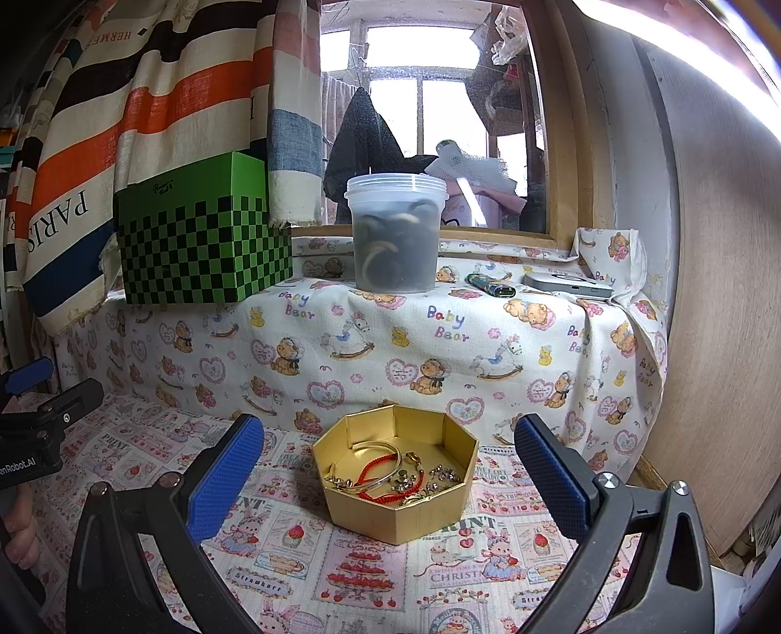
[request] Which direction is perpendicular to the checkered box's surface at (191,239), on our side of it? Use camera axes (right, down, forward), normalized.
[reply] x=-0.07, y=0.30, z=-0.95
